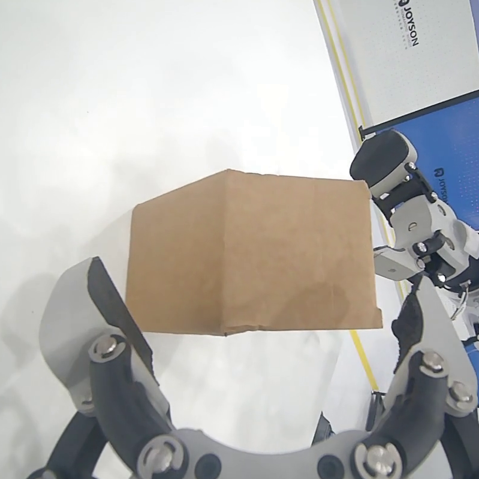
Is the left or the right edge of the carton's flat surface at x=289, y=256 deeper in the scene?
Right
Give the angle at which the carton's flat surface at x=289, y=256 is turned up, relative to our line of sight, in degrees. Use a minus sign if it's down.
11
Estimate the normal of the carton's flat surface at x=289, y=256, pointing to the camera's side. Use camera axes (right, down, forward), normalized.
x=0.08, y=-0.25, z=-0.97
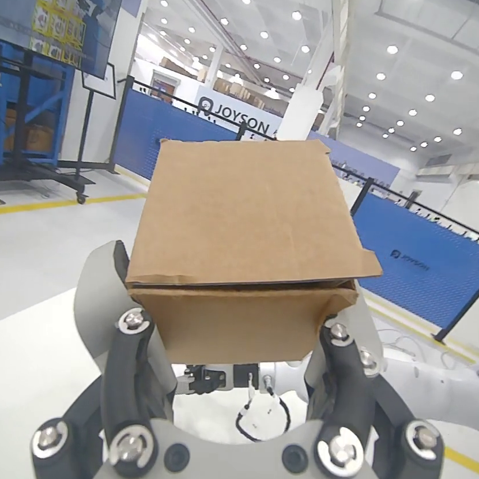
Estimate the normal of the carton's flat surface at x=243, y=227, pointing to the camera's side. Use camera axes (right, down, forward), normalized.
x=0.05, y=-0.63, z=-0.77
